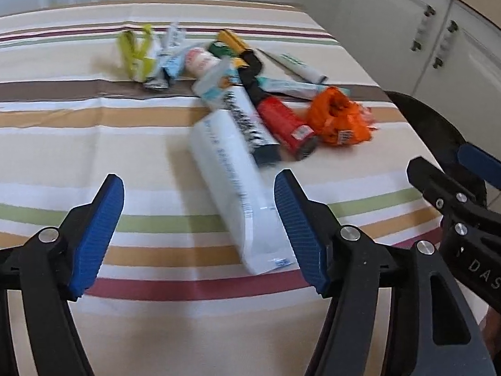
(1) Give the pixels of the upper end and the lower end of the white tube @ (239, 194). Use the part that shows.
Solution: (204, 116) and (274, 271)
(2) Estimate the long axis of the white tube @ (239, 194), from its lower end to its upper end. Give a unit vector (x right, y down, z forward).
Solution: (-0.40, -0.83, 0.39)
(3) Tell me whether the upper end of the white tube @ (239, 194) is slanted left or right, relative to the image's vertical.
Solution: left
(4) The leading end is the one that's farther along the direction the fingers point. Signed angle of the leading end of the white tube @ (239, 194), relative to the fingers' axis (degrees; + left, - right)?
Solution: 19
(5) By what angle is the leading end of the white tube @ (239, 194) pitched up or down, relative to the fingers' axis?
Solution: up by 29 degrees
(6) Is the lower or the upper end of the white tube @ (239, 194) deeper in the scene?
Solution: the upper end
